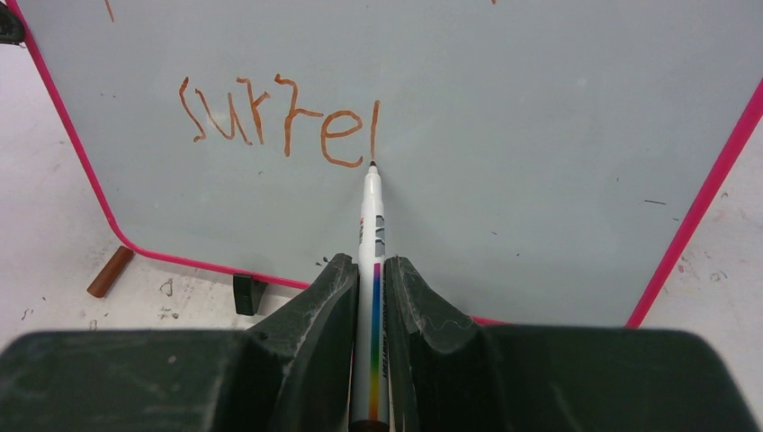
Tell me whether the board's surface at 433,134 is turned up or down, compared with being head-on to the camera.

down

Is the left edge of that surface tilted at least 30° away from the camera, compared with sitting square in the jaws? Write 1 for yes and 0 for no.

0

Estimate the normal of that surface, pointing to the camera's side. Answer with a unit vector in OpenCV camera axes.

(-0.23, 0.53, -0.82)

